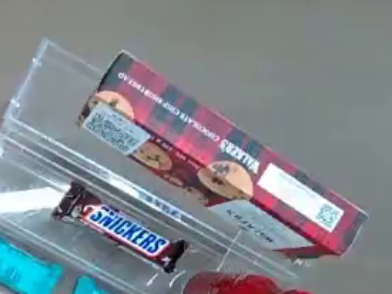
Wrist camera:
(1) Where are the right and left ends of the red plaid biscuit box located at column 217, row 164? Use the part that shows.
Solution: column 347, row 250 and column 97, row 86
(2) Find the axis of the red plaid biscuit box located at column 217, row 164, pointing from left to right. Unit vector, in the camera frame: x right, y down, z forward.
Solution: (0.81, 0.56, 0.19)
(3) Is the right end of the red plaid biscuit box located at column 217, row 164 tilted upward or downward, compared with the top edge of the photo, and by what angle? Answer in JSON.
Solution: {"direction": "down", "degrees": 33}
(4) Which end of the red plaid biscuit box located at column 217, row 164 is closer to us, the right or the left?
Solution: Left
